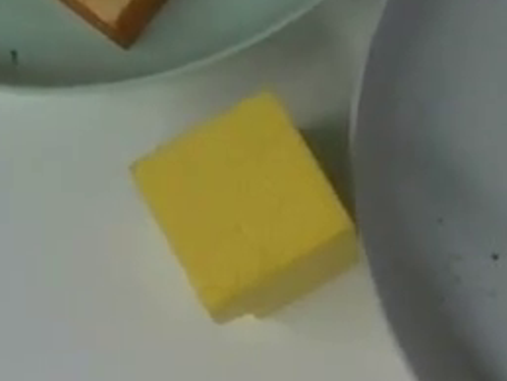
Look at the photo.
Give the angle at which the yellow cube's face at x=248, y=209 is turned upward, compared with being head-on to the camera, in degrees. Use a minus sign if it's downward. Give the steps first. Normal (right, down, forward): (-0.11, -0.24, -0.96)
Result: 13
